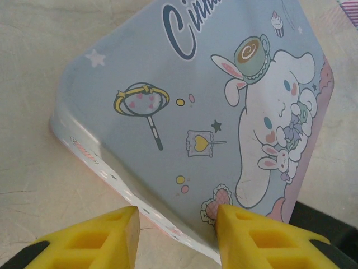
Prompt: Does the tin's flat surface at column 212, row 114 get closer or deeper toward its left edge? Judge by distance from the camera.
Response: Closer

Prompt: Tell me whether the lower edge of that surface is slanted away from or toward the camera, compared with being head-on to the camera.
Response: Toward the camera

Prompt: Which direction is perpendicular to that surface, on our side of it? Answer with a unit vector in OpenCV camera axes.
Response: (0.55, -0.09, -0.83)

